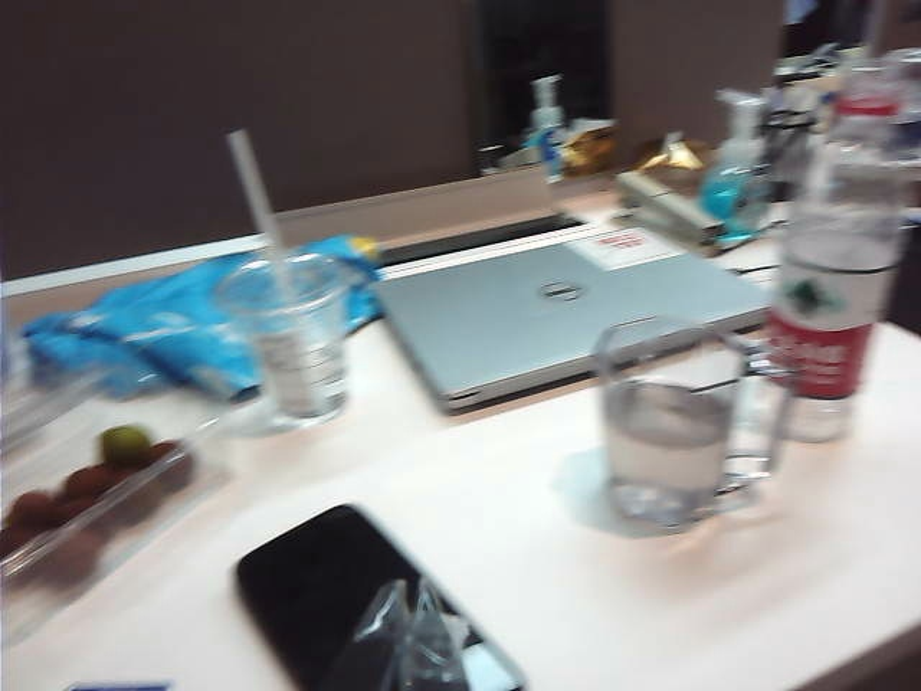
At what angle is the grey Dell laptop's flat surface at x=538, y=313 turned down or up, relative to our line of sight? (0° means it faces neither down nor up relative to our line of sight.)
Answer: Up by 62 deg.
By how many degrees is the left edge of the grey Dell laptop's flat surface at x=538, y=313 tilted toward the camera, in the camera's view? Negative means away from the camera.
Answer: -1
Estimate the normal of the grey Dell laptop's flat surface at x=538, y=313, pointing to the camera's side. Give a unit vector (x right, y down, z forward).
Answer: x=-0.07, y=-0.86, z=-0.50
